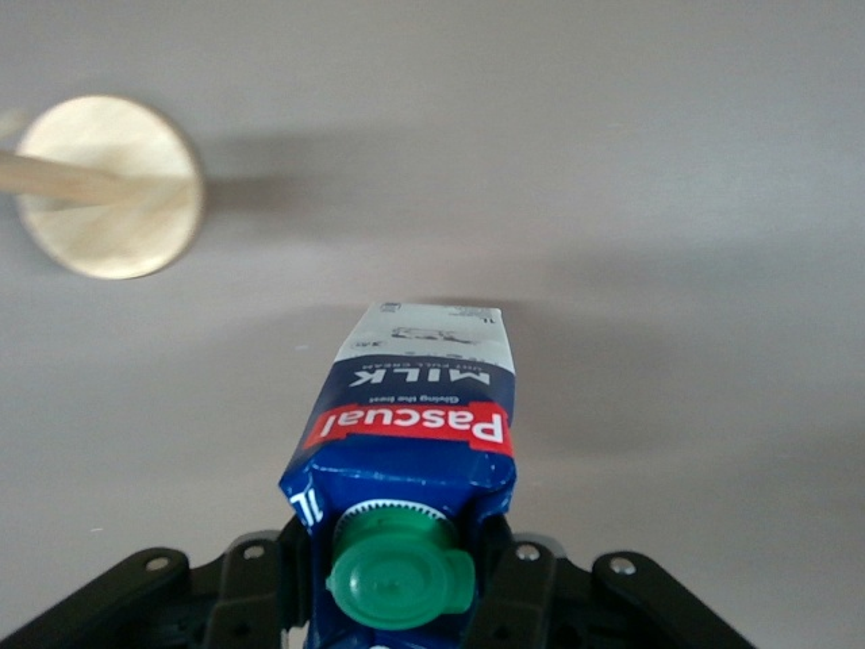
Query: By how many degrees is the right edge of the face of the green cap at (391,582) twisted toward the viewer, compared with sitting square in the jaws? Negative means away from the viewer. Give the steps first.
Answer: Normal (right, down, forward): (-0.04, 0.16, -0.99)
Line between the fingertips: (1.00, -0.02, -0.01)
Result: 2
